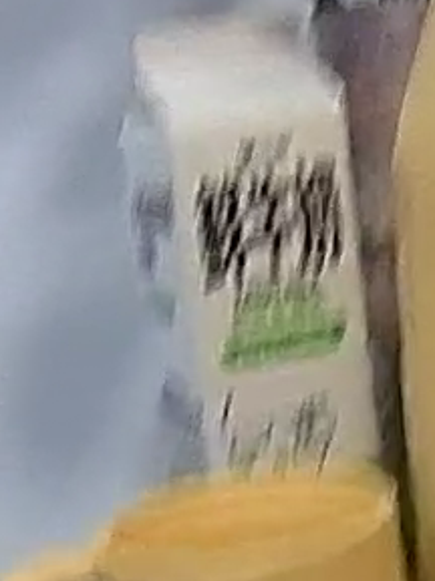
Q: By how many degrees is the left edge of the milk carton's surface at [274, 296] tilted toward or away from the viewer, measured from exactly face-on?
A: 16 degrees toward the viewer
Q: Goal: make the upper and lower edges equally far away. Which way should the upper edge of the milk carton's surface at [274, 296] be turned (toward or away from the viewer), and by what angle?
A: turn it 5 degrees away from the viewer
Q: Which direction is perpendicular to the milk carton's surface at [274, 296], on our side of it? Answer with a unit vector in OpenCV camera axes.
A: [0.24, 0.07, -0.97]
